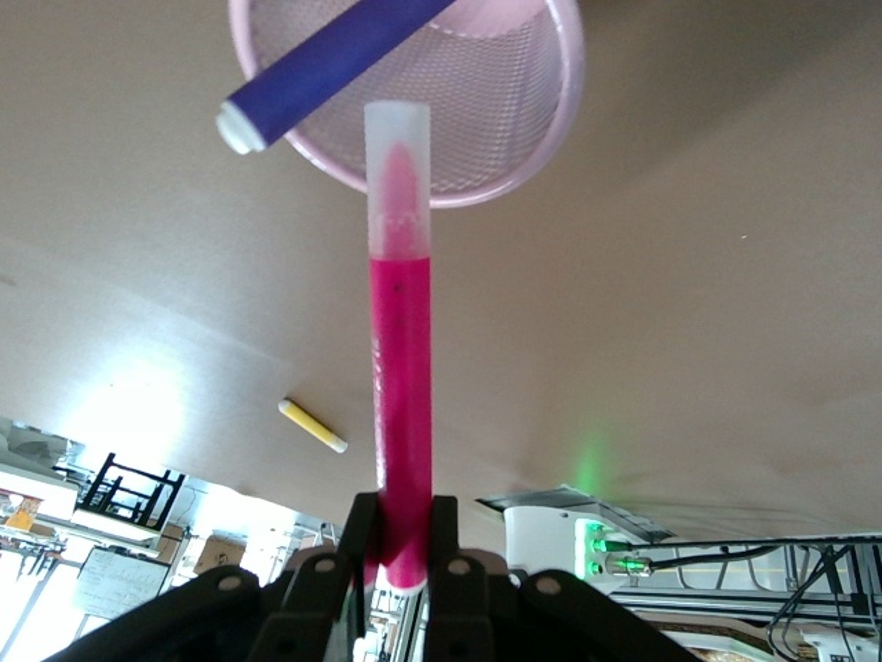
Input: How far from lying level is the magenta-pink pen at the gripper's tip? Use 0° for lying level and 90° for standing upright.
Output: 43 degrees.
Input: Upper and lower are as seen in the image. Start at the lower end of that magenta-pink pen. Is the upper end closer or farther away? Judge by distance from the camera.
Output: Closer.
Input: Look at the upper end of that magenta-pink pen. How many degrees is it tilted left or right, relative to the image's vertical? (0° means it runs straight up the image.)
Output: Left by 1 degree.
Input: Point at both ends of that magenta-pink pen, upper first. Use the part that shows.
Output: column 397, row 101 and column 406, row 594
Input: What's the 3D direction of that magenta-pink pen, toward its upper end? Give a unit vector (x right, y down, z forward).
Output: x=0.00, y=-0.97, z=-0.25
